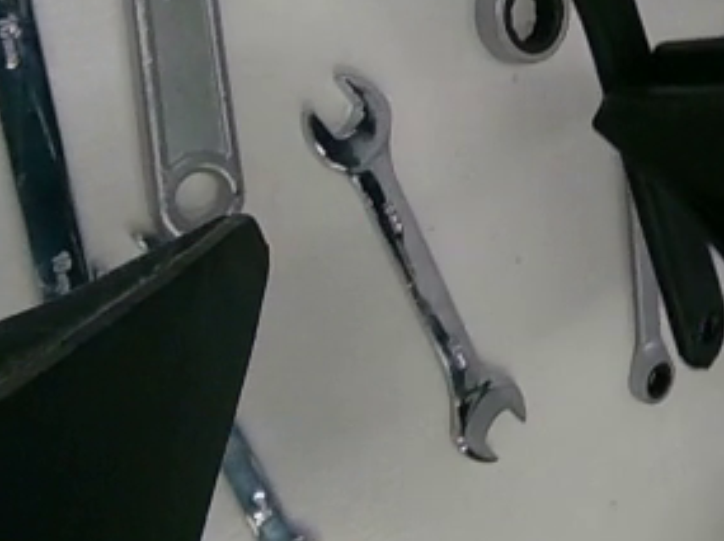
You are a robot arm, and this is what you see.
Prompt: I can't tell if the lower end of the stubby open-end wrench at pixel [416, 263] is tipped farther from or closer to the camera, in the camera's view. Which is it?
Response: Farther from the camera.

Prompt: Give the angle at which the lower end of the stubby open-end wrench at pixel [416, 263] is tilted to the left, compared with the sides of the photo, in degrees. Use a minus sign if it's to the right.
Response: -26

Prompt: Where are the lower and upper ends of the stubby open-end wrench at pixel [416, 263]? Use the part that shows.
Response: [509, 453] and [326, 76]

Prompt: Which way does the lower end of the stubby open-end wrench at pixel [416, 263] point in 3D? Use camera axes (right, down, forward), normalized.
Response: x=0.41, y=0.78, z=0.47

